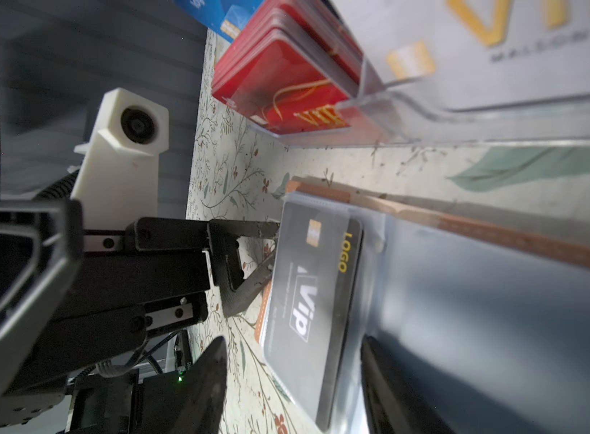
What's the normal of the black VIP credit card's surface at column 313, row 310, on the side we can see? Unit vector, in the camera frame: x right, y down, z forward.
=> (-0.82, -0.07, -0.57)
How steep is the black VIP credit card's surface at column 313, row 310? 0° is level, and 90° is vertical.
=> 4°
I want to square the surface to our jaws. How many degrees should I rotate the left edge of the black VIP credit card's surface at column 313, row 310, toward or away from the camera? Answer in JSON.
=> {"turn": "toward", "degrees": 55}
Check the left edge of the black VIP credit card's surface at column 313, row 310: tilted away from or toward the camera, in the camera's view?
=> away
